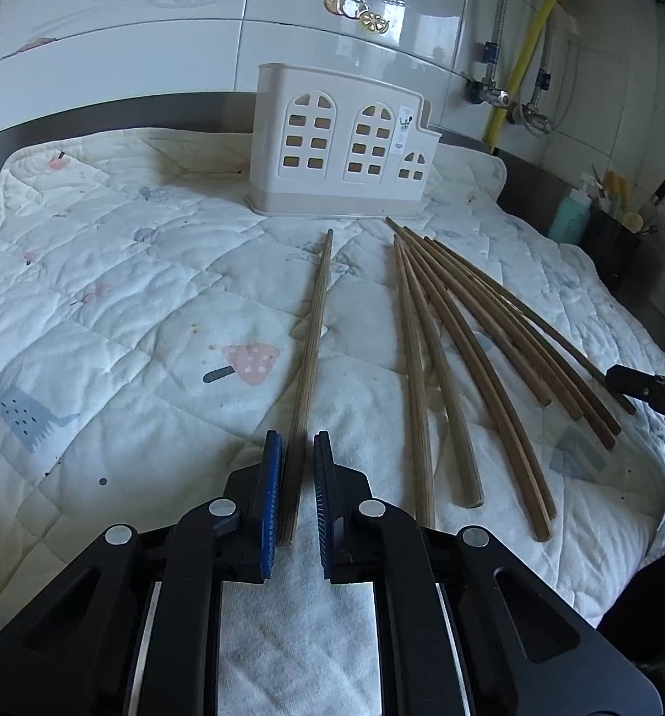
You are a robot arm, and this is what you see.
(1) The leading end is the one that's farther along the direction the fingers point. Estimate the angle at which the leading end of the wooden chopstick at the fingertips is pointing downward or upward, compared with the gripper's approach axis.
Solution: up by 28°
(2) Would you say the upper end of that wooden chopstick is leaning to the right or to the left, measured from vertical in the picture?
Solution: right
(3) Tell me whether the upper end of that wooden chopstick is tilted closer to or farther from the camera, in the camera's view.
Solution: farther
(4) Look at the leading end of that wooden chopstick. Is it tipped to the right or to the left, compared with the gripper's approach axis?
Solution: right
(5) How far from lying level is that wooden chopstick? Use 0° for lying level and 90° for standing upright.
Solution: 0°
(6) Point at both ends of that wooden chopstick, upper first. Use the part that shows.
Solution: (328,229) and (280,543)
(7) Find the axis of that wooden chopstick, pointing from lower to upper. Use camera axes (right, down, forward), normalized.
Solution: [0.06, -0.69, 0.72]
